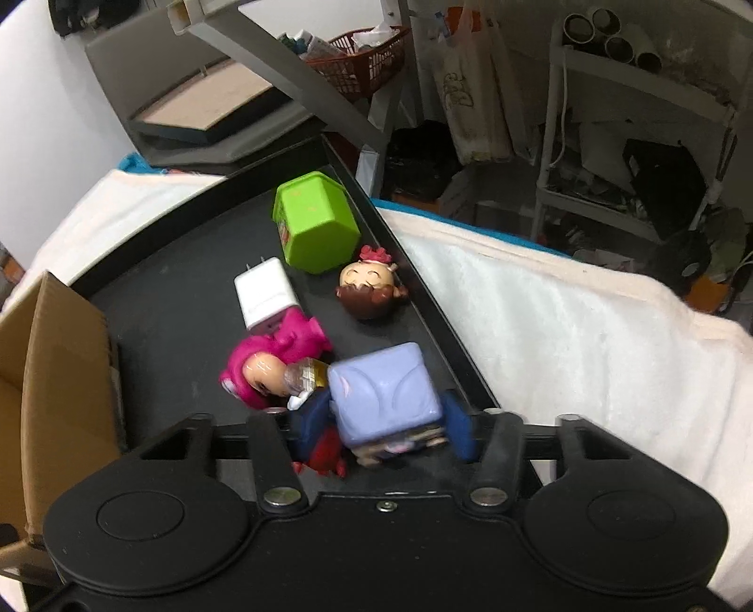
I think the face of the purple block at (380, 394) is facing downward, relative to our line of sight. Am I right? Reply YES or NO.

NO

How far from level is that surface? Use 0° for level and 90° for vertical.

9 degrees.

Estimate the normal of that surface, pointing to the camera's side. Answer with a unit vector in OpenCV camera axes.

(-0.12, -0.44, -0.89)

